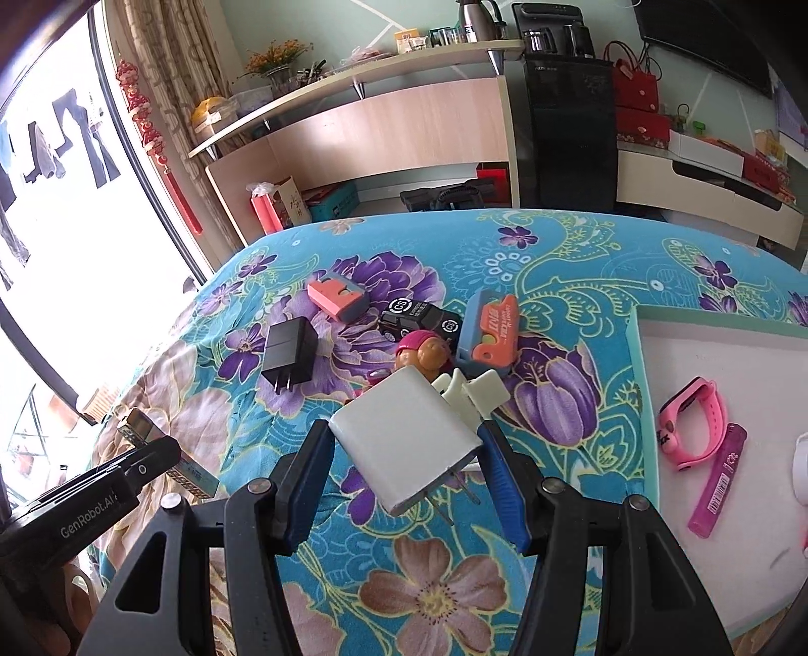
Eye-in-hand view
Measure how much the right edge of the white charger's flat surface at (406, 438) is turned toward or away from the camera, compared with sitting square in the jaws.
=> toward by 5 degrees
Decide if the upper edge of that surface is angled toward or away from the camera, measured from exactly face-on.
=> away
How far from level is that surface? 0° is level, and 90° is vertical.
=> 10 degrees
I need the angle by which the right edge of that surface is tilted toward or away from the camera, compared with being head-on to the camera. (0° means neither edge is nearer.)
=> toward by 5 degrees
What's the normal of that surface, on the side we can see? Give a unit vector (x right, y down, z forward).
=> [-0.08, -0.63, -0.77]
